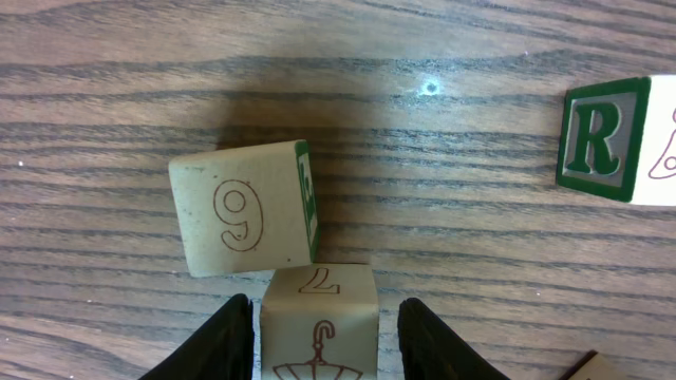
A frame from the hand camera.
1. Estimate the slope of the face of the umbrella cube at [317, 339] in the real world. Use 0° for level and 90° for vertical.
6 deg
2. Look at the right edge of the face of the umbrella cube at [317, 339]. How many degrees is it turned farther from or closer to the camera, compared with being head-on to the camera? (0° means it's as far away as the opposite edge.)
3 deg closer to the camera
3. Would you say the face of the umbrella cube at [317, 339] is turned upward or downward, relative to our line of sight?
downward
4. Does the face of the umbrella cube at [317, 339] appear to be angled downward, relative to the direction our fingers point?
no
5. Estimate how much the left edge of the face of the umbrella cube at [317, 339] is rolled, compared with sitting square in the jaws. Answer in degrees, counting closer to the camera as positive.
0
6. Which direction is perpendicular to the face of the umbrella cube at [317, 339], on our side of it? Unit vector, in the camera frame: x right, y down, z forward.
[0.01, 0.07, -1.00]
